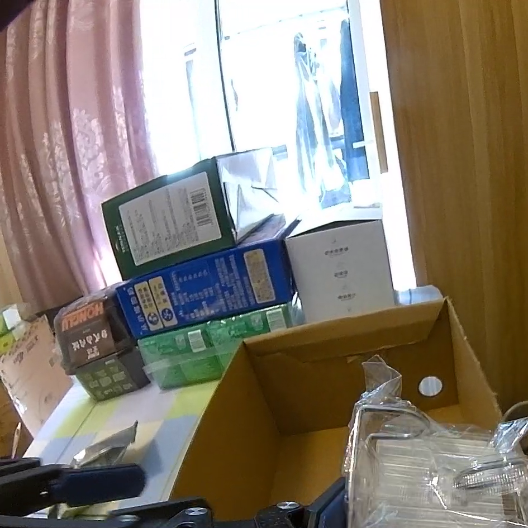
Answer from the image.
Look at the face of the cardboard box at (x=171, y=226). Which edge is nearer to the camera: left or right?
The right edge
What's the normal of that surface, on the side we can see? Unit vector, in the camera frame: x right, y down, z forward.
(-0.26, 0.31, -0.91)
